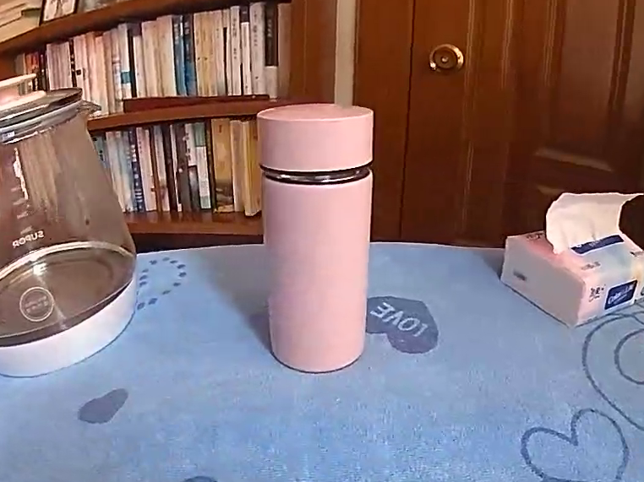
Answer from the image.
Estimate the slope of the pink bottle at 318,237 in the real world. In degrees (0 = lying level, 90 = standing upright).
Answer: 89°.
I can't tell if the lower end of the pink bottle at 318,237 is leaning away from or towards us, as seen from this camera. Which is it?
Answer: Away.
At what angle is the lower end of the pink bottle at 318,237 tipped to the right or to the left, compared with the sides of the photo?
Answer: 2° left.
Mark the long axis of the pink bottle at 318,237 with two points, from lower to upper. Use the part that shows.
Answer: 314,371 and 323,104
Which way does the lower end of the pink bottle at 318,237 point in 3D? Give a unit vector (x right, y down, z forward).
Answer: x=-0.03, y=0.93, z=0.38
